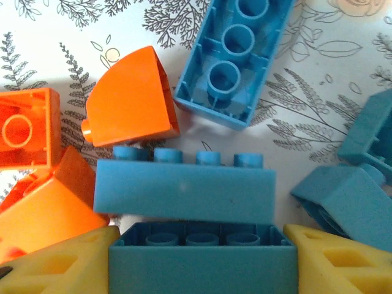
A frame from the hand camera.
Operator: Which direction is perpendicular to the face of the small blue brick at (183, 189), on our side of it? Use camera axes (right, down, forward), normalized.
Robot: [-0.04, -0.04, -1.00]
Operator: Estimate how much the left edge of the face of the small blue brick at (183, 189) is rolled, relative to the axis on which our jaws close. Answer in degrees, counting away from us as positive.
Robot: 2
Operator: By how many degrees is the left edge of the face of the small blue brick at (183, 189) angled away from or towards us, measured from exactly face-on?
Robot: 6 degrees away
